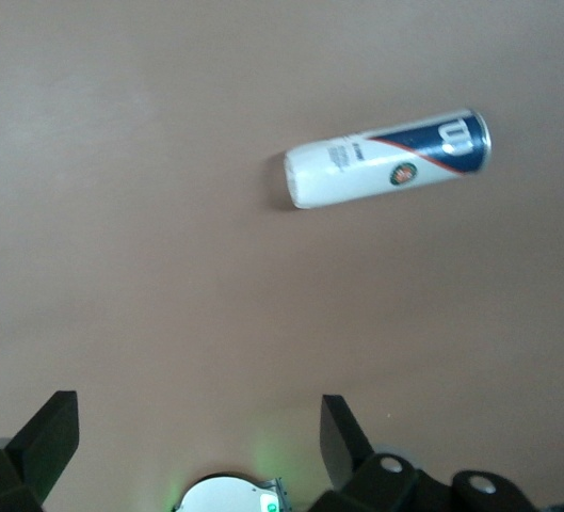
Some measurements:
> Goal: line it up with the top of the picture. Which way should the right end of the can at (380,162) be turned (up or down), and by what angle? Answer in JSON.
{"turn": "down", "degrees": 13}
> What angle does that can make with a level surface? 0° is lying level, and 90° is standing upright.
1 deg
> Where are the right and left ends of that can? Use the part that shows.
(489,136) and (287,184)
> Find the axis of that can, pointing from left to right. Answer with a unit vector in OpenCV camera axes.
x=0.97, y=-0.22, z=0.06
